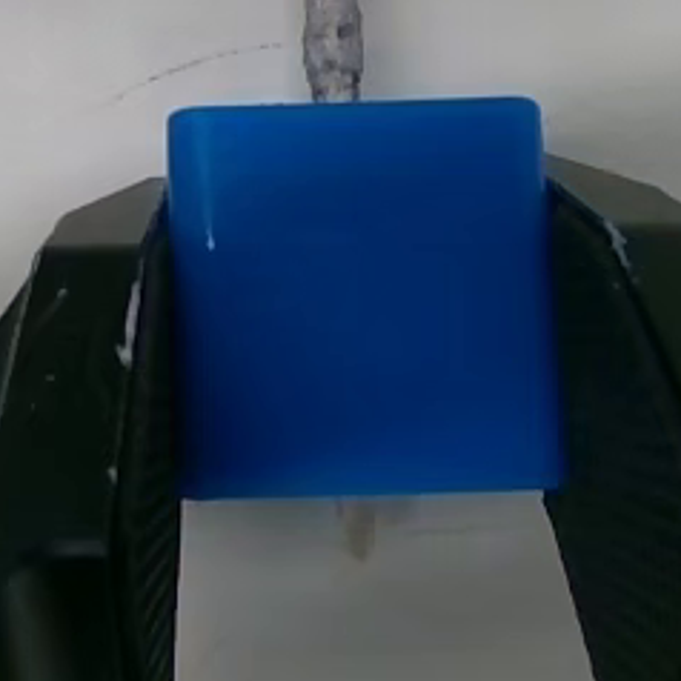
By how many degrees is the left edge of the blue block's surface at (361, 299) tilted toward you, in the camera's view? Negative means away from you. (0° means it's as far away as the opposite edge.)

6

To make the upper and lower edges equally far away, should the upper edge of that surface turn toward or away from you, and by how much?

turn it 1 deg away from me

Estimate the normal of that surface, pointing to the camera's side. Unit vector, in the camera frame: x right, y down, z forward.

[0.09, 0.05, -0.99]

